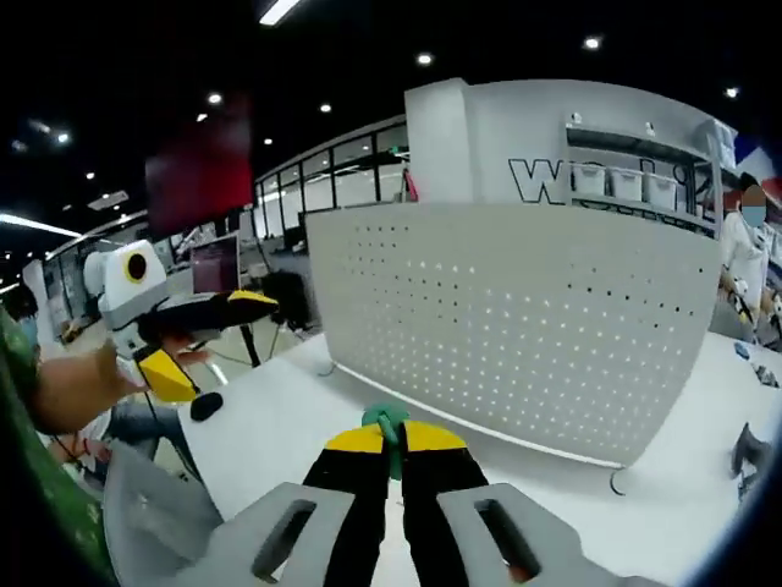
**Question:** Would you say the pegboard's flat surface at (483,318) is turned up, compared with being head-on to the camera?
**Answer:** no

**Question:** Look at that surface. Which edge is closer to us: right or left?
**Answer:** right

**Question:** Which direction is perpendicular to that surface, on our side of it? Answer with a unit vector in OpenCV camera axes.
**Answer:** (-0.63, 0.31, -0.72)

